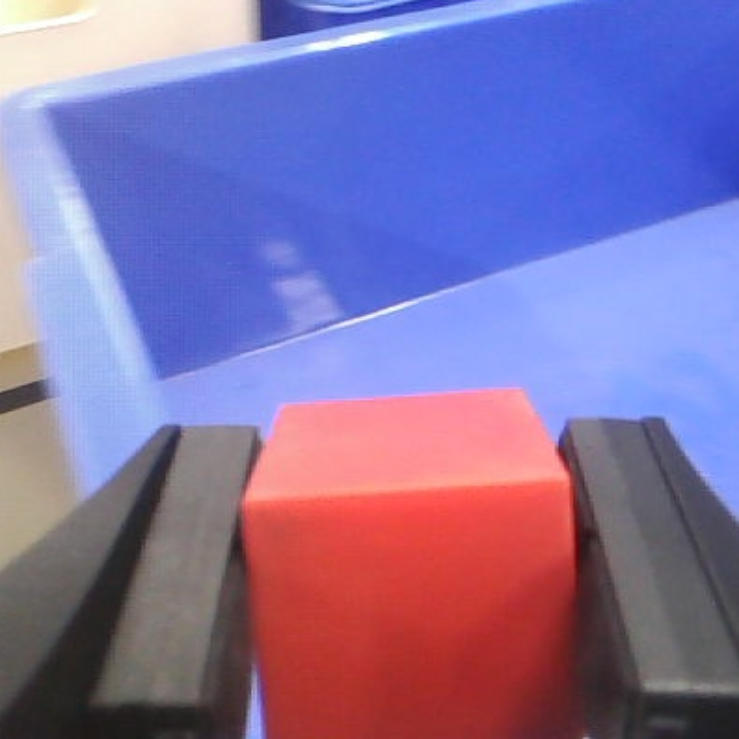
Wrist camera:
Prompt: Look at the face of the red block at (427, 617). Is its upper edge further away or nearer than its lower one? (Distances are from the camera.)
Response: nearer

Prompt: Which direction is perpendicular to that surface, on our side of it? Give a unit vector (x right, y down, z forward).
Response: [-0.03, 0.40, -0.92]

